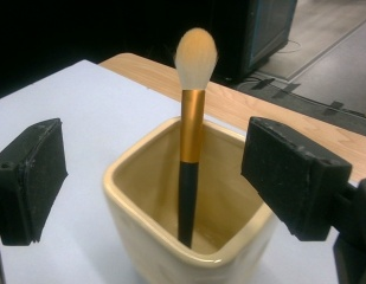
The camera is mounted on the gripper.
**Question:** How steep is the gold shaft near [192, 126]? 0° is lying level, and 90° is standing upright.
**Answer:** 56°

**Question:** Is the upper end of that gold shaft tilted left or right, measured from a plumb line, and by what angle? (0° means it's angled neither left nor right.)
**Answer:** right by 3°

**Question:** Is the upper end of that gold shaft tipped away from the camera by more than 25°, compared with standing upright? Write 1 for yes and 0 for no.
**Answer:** 1

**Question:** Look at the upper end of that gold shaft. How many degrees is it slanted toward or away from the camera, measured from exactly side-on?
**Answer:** toward the camera by 6°

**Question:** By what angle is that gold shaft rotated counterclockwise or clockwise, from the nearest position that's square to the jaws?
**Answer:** clockwise by 1°

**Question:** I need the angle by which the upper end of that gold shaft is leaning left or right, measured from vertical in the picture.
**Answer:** right by 3°

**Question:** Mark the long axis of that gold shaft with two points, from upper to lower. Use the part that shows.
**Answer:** [194, 90] and [189, 162]

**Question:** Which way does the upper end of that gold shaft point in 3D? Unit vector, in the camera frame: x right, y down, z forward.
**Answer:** [0.05, -0.99, -0.16]

